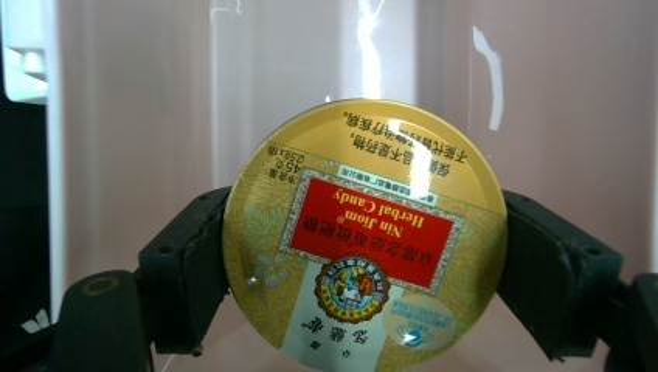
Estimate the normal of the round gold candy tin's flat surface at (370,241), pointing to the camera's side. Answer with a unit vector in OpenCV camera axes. [0.03, 0.13, -0.99]
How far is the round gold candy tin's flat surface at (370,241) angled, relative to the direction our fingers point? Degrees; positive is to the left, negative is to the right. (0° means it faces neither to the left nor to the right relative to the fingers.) -2
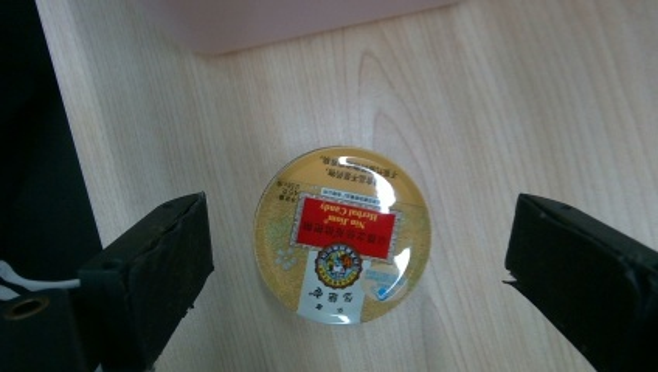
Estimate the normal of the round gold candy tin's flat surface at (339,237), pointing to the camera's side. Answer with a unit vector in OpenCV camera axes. [0.08, -0.02, -1.00]
